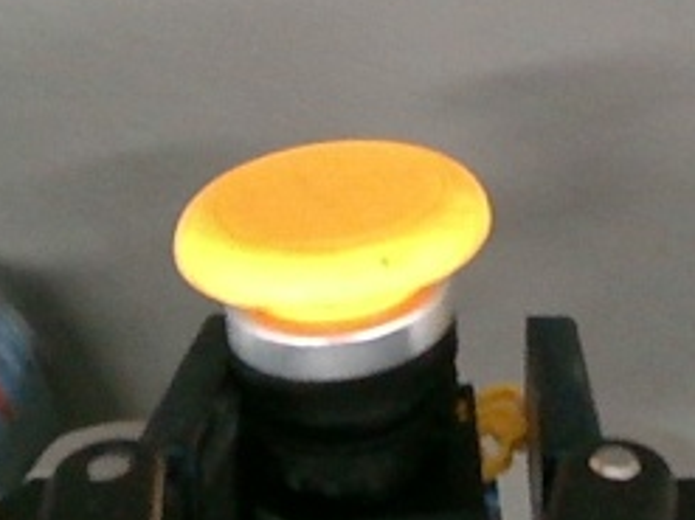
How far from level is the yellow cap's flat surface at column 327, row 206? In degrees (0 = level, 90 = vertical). 88°
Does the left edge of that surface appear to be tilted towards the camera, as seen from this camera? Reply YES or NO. NO
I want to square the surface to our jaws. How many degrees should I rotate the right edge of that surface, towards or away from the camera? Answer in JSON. {"turn": "away", "degrees": 4}
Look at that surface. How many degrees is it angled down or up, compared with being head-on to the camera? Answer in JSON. {"direction": "up", "degrees": 64}
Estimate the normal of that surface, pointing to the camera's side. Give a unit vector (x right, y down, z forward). x=-0.11, y=-0.87, z=-0.48
